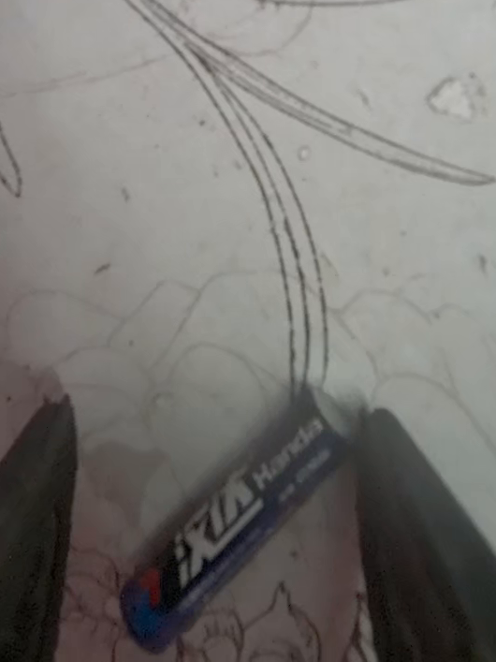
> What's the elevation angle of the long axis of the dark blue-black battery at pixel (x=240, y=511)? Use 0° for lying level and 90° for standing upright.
6°
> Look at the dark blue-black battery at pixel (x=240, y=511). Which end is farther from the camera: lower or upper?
the lower end
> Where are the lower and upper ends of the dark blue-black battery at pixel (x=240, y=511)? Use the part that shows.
(x=128, y=630) and (x=338, y=407)
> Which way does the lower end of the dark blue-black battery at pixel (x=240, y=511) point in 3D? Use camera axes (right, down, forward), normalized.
(-0.72, 0.67, 0.19)
